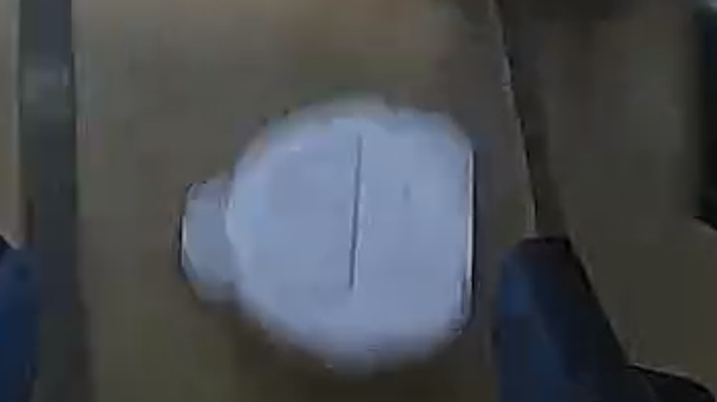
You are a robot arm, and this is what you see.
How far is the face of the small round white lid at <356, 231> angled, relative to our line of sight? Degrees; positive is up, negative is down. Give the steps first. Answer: Normal (right, down, forward): x=0.23, y=-0.28, z=-0.93
Result: 15
